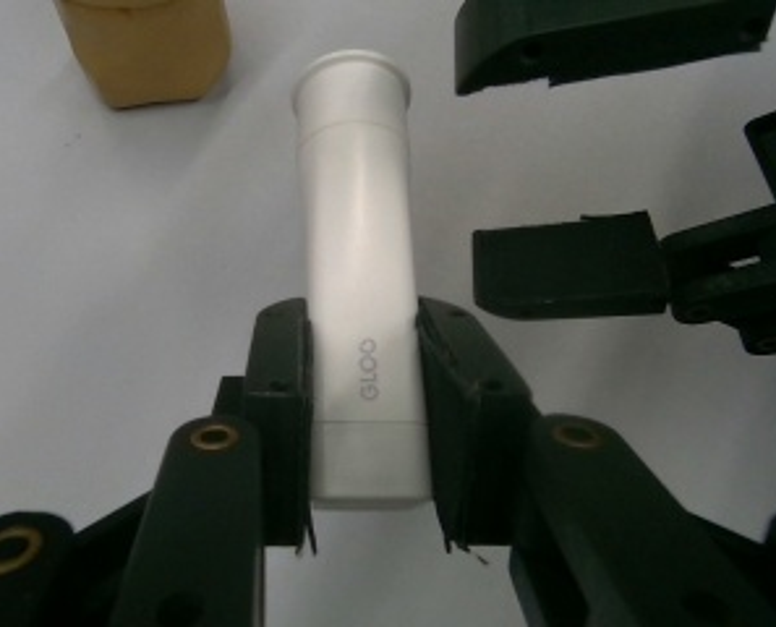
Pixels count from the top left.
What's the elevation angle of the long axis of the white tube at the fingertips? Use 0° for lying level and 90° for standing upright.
2°

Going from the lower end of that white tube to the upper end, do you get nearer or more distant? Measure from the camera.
more distant

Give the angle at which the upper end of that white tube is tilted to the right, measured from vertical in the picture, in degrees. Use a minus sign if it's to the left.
-5

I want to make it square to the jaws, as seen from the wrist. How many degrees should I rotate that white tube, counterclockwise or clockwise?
turn it 3° CW

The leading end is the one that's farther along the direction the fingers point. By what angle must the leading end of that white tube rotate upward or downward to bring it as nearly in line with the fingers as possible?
turn it 54° down

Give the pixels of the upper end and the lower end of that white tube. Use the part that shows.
341,51 and 380,506

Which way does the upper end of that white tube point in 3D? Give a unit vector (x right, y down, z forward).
(-0.09, -0.95, 0.31)

